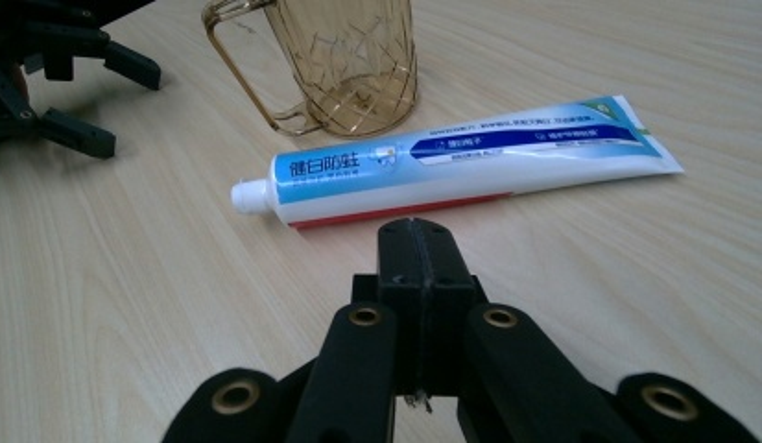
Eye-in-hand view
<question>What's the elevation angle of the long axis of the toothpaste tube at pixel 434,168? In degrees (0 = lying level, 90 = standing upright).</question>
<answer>5°</answer>
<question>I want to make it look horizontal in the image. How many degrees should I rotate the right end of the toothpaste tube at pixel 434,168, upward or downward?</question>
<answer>turn it 10° down</answer>
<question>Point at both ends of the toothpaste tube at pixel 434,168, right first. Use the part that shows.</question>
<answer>678,126 and 232,204</answer>
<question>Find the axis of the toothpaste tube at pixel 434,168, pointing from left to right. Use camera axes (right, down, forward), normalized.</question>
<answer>x=0.99, y=-0.17, z=0.01</answer>
